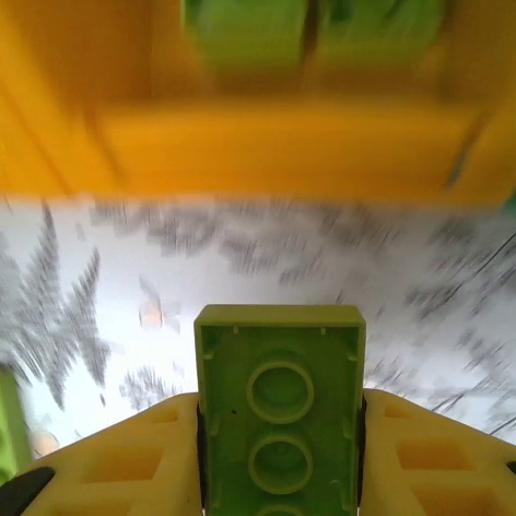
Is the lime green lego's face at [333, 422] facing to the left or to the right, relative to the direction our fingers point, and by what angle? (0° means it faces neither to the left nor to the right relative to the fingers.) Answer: to the left by 1 degree
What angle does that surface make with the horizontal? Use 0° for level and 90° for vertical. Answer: 5 degrees
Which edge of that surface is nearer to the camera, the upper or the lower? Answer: the upper edge
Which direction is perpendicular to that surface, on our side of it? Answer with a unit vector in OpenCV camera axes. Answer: [-0.05, 0.09, -0.99]
